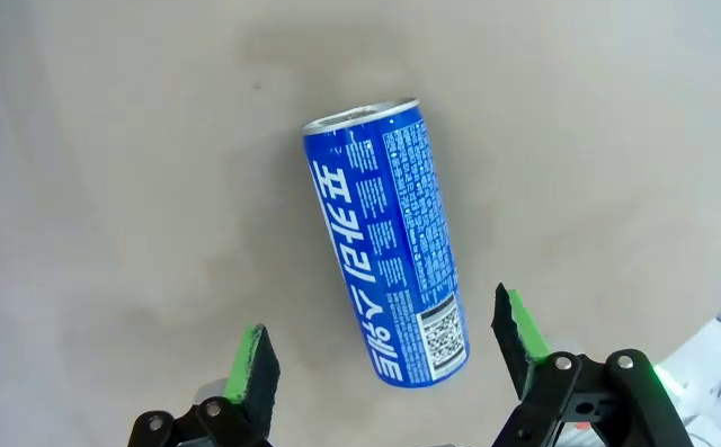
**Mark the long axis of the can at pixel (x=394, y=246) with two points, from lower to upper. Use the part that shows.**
(x=427, y=386) and (x=359, y=107)

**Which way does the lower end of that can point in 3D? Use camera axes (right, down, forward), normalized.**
[0.25, 0.91, 0.33]

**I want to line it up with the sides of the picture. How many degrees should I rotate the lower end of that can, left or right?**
turn it left by 14 degrees

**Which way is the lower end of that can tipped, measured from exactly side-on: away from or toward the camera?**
away

